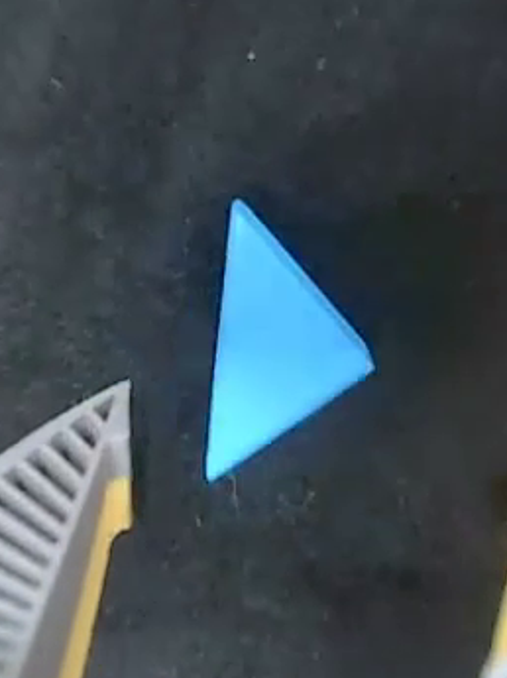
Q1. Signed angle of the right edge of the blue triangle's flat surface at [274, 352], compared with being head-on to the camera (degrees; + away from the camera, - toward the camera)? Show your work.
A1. Normal (right, down, forward): [0.01, 0.43, -0.90]
Result: 2

